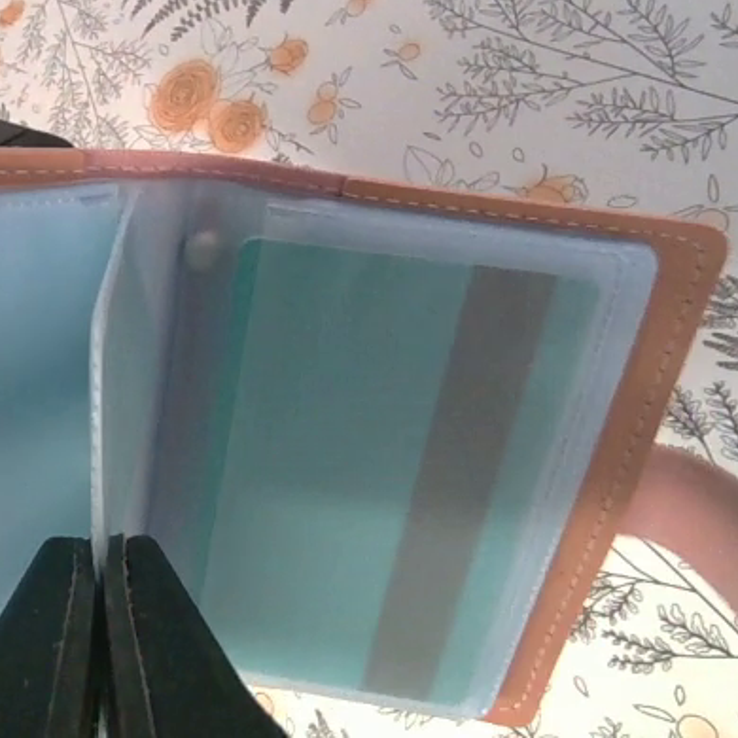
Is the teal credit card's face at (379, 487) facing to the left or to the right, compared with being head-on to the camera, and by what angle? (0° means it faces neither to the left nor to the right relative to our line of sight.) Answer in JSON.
{"direction": "right", "degrees": 6}
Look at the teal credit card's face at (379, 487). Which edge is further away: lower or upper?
lower
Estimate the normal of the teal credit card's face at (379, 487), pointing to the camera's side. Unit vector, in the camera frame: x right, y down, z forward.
(0.10, 0.37, -0.92)
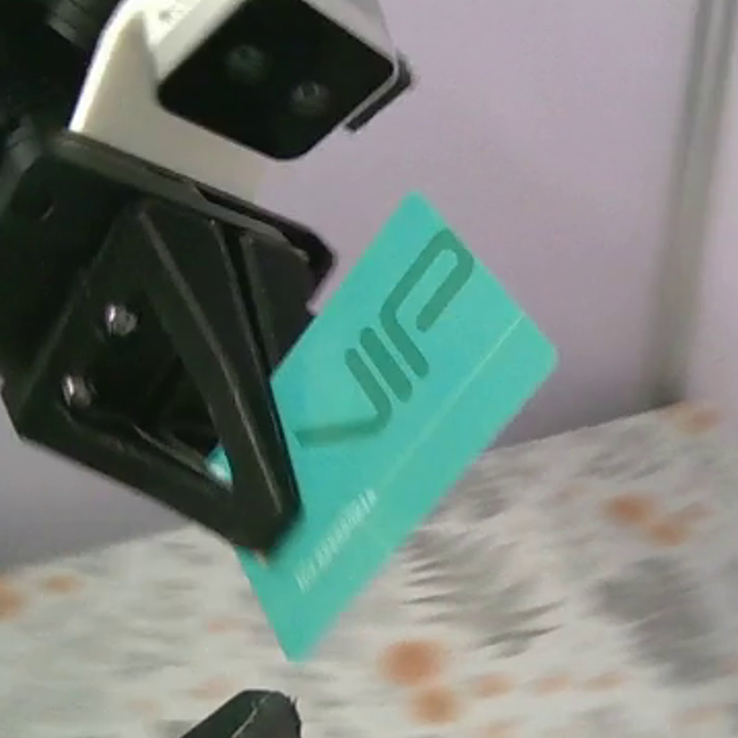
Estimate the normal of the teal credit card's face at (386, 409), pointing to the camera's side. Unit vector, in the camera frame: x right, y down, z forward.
(-0.67, -0.19, -0.71)
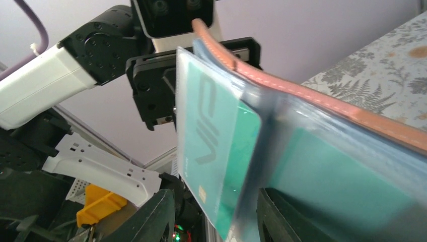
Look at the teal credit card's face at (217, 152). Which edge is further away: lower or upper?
lower
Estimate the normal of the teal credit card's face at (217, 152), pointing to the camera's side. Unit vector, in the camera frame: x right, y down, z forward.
(-0.80, 0.25, -0.54)
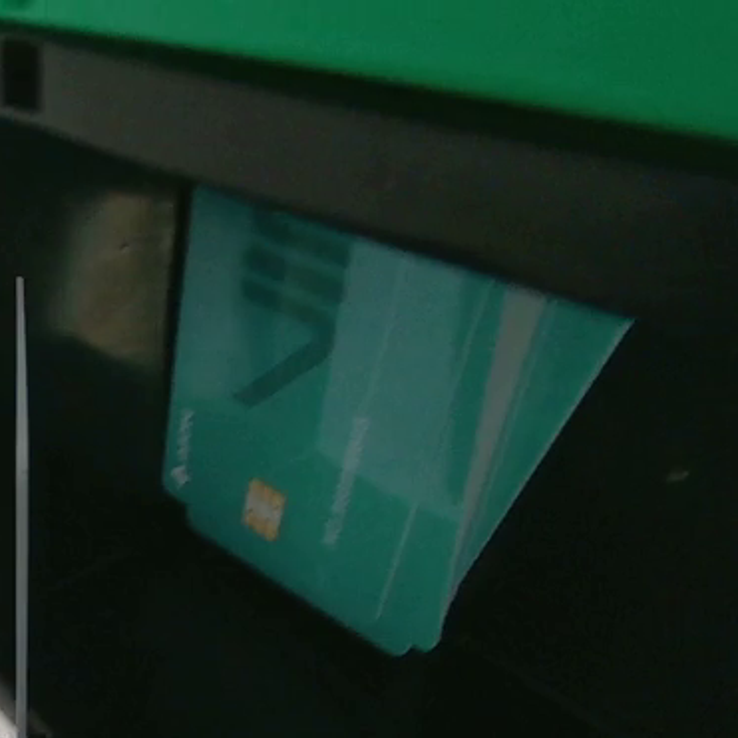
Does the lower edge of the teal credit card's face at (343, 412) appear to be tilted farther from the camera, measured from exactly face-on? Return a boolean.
true
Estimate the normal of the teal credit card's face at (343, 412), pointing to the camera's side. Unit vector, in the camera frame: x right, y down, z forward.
(-0.47, 0.27, -0.84)
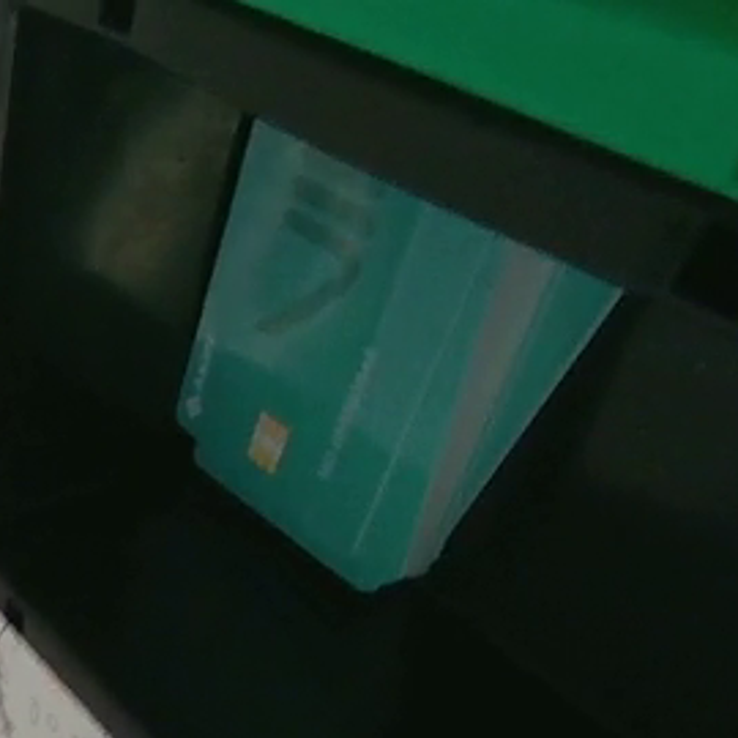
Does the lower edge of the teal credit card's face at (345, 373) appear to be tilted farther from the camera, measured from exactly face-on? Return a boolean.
true
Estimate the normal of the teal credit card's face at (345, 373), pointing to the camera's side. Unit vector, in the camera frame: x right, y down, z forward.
(-0.59, 0.18, -0.78)
